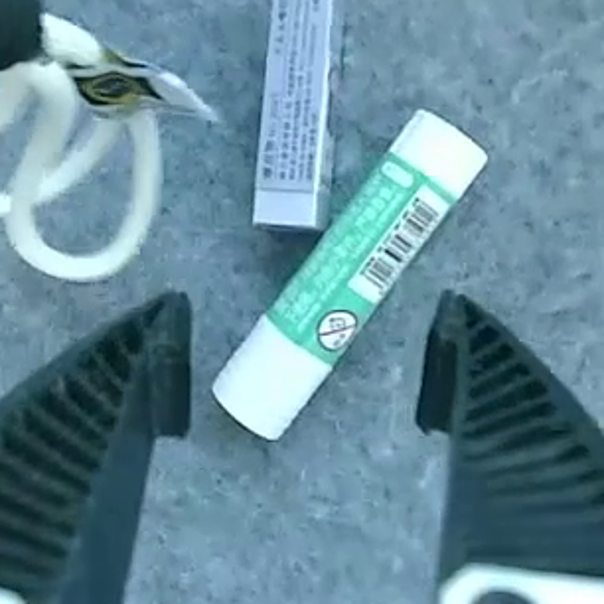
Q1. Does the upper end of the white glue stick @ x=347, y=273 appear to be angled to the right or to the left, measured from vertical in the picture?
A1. Right

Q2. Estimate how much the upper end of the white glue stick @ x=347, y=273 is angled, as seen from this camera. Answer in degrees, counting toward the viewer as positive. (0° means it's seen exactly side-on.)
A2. 6

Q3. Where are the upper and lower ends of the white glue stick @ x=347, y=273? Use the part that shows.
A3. x=453, y=125 and x=240, y=425

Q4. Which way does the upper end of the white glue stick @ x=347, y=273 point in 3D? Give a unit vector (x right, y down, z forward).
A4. x=0.58, y=-0.80, z=-0.16

